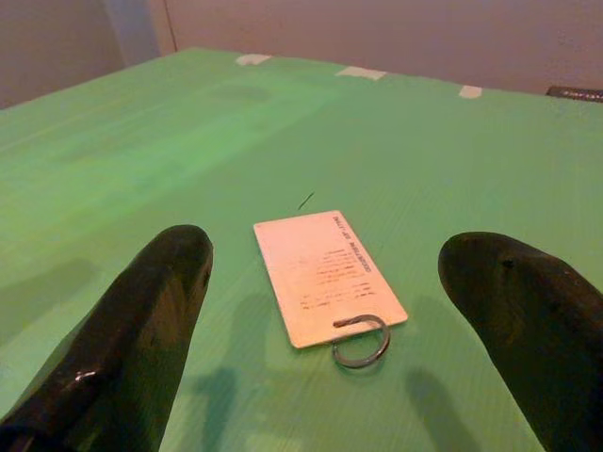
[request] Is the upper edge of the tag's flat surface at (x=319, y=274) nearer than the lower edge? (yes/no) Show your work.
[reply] Normal (right, down, forward): (-0.01, -0.75, -0.67)
Result: no
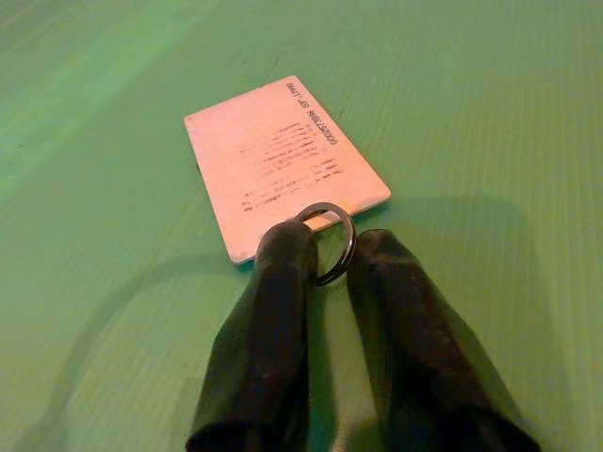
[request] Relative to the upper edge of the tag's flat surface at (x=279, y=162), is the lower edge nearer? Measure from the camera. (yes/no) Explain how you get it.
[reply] Normal (right, down, forward): (-0.19, -0.59, -0.79)
Result: yes
